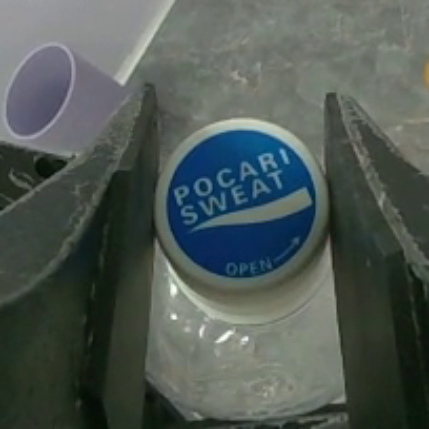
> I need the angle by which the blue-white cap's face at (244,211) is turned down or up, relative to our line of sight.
up by 11 degrees
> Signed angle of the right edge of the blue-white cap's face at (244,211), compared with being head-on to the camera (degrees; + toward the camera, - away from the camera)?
1
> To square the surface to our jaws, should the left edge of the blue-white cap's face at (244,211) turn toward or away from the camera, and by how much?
0 degrees
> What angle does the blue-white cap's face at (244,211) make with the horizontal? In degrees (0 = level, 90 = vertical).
35 degrees
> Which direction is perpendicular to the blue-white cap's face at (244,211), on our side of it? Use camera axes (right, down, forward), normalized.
[-0.05, -0.19, -0.98]
